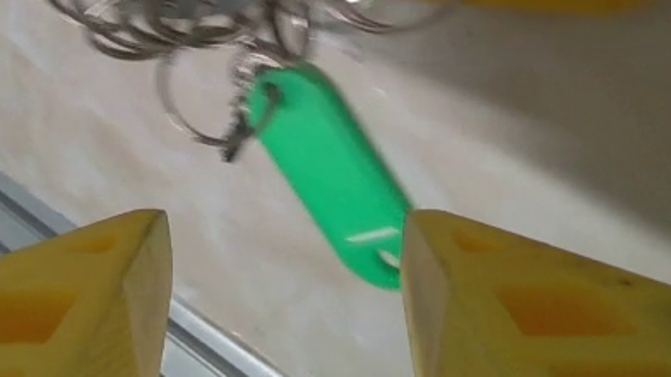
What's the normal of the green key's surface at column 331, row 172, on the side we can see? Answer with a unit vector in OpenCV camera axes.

x=-0.50, y=0.55, z=-0.67

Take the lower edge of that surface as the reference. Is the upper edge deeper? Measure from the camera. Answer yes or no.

no

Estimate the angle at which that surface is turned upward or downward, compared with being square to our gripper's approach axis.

2 degrees up

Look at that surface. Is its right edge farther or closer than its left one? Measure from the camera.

closer

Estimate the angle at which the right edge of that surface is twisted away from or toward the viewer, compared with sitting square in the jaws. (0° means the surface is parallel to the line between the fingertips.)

34 degrees toward

